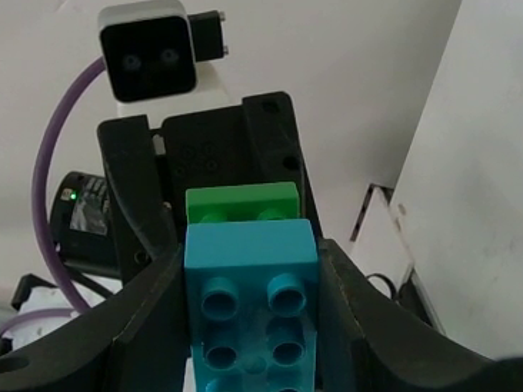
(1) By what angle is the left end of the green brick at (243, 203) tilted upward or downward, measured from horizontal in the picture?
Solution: down by 5°
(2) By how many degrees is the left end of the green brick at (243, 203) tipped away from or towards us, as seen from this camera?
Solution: away by 4°
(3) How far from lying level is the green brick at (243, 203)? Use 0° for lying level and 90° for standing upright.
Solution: 72°
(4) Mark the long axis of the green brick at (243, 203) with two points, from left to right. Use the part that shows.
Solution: (187, 208) and (299, 199)
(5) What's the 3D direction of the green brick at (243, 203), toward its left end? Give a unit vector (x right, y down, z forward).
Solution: x=-1.00, y=0.08, z=0.03
